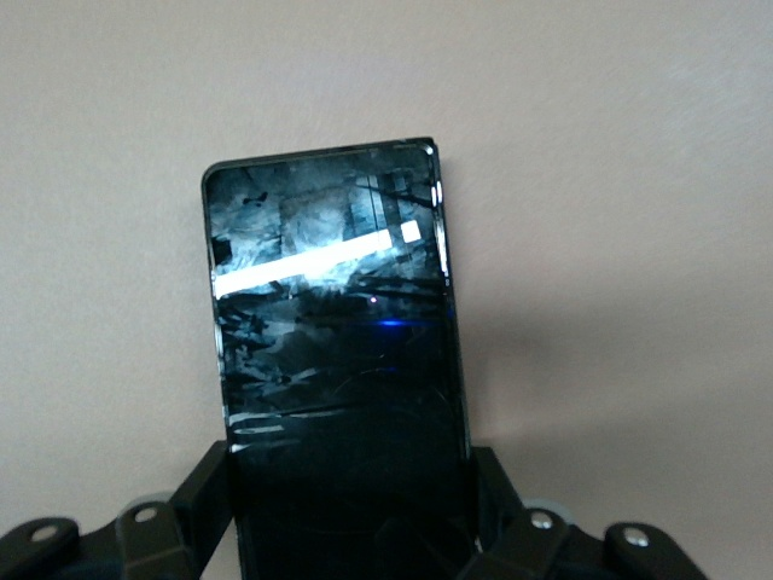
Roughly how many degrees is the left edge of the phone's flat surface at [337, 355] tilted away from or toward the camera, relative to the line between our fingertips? away by 1 degree
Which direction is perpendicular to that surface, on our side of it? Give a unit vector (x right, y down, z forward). (-0.02, 0.00, -1.00)
